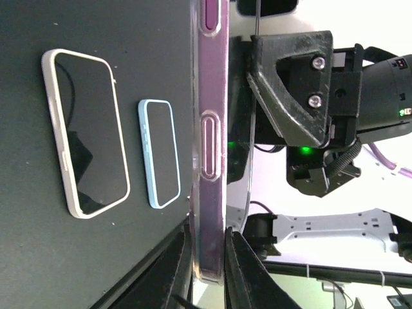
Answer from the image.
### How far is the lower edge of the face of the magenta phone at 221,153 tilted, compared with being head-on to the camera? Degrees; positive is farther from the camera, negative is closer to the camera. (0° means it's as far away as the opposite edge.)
13

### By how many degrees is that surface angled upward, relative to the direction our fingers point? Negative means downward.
12

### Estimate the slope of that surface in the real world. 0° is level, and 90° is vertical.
81°

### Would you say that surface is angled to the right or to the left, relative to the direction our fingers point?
To the left

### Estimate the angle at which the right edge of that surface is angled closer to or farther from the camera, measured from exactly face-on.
6° closer to the camera

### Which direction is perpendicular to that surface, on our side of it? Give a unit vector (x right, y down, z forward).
[-0.16, 0.22, -0.96]

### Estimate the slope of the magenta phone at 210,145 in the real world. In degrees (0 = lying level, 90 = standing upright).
8°

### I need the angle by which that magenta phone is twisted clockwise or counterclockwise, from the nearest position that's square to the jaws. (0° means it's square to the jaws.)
1° clockwise

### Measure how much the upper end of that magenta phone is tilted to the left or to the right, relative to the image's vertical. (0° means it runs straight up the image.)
1° to the right

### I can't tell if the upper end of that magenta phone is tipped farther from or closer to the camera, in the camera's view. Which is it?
Closer to the camera

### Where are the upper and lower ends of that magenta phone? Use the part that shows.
212,0 and 207,283

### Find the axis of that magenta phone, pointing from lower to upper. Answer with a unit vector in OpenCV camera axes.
[0.01, -0.98, -0.22]

